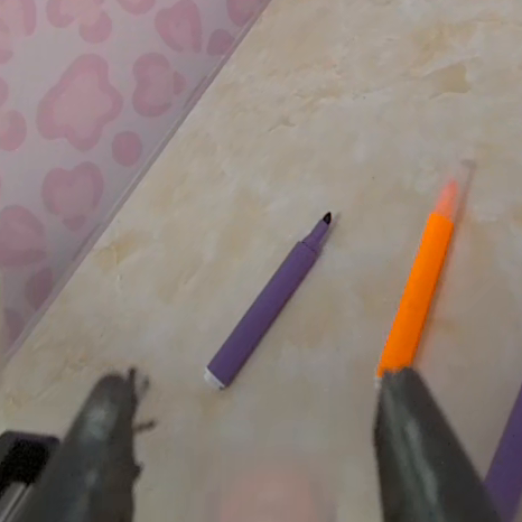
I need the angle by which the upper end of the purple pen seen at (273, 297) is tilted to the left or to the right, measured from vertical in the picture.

35° right

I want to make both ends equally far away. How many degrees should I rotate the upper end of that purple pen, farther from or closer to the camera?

turn it 2° closer to the camera

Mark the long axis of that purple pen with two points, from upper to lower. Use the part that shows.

(332, 215) and (211, 385)

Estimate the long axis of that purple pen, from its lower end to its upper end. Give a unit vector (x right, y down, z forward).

[0.63, -0.77, 0.05]

